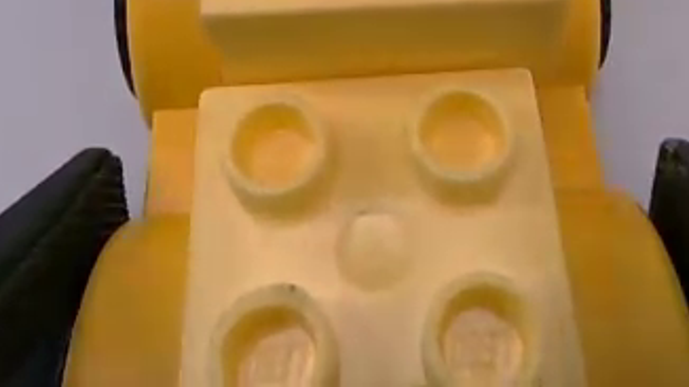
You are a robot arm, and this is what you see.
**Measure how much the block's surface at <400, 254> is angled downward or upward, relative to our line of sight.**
15° upward

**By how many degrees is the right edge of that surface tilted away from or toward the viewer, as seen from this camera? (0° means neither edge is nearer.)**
2° toward the viewer

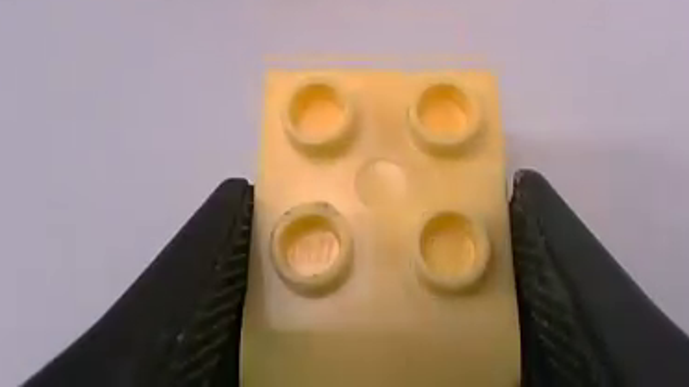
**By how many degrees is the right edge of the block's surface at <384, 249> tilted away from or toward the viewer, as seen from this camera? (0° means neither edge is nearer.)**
1° toward the viewer

